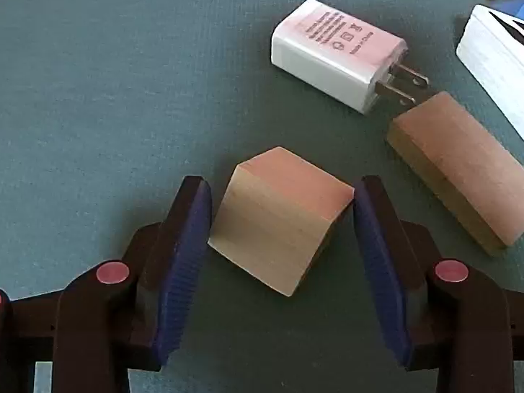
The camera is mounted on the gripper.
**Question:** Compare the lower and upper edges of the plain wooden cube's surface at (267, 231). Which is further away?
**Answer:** The lower edge

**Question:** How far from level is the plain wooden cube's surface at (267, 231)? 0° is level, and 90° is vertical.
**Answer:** 57 degrees

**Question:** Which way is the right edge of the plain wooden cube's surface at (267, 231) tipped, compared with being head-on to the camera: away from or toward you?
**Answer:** Toward me

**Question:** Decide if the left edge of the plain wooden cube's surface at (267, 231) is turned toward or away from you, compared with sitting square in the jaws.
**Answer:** Away from me

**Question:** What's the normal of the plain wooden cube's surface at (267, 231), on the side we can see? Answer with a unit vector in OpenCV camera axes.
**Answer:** [-0.45, 0.39, -0.81]

